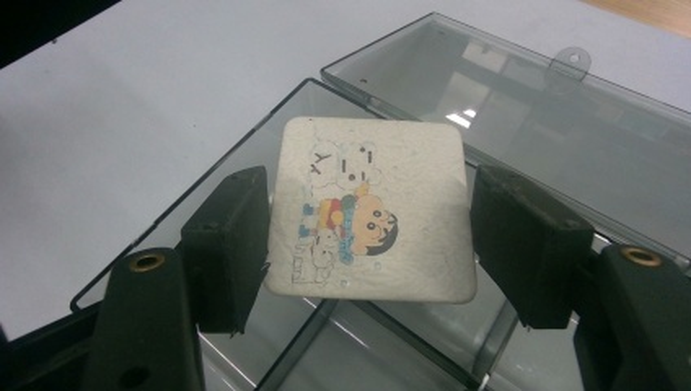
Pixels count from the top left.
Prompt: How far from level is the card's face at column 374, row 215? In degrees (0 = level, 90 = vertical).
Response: 10°

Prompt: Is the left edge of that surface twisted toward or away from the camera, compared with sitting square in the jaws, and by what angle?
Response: toward the camera by 1°

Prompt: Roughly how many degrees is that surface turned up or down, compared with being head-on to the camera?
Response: up by 17°

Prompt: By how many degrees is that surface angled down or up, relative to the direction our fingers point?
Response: up by 38°

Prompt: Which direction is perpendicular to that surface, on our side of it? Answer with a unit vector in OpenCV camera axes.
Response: (0.02, -0.34, -0.94)

